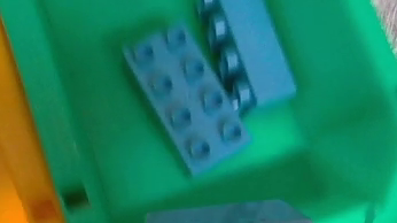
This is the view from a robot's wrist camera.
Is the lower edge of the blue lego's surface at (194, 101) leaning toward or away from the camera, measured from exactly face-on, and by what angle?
toward by 12°
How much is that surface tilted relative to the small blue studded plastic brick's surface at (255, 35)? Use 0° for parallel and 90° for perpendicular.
2°
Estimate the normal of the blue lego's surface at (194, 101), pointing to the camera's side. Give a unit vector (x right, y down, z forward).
(0.06, -0.20, -0.98)
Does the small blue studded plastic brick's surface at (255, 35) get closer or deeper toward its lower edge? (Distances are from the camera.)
closer
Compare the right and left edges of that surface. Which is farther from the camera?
right
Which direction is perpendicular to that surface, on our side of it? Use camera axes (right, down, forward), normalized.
(0.08, -0.23, -0.97)
